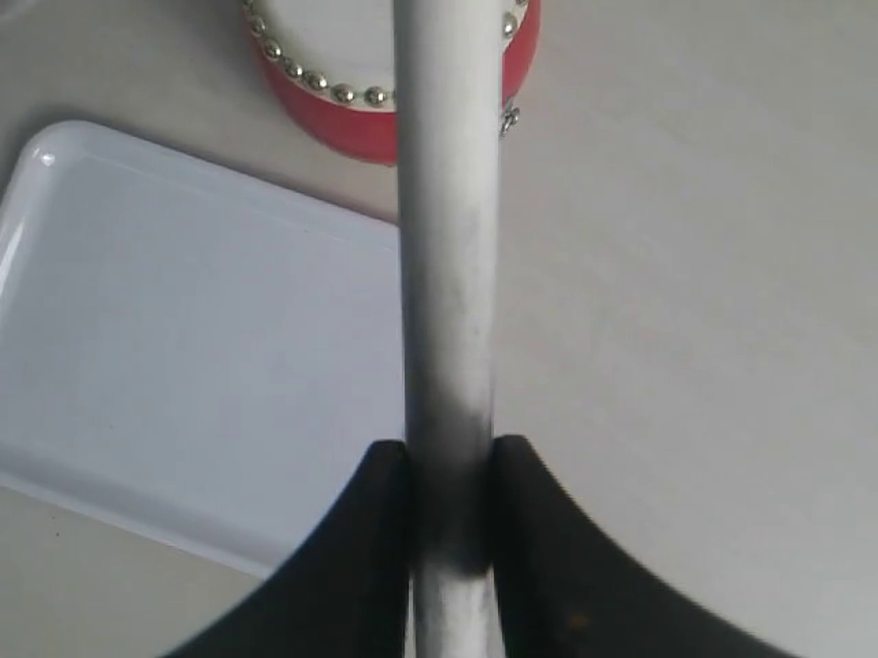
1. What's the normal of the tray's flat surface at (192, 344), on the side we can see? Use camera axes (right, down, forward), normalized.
x=-0.01, y=-0.03, z=-1.00
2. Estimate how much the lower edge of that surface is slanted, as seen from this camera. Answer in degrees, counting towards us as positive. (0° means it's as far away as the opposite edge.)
1
